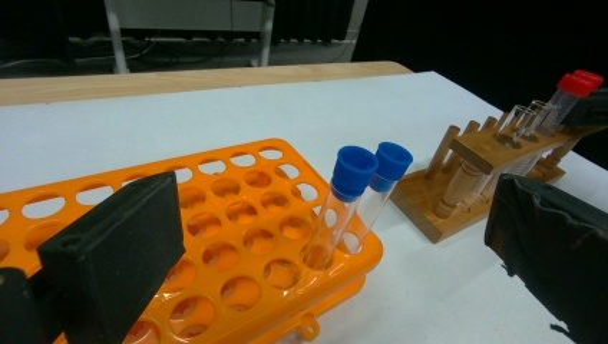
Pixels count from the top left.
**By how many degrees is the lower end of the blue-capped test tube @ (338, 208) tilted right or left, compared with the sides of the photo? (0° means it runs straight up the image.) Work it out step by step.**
Ends: lower (313, 269); upper (362, 148)
Result: 22 deg left

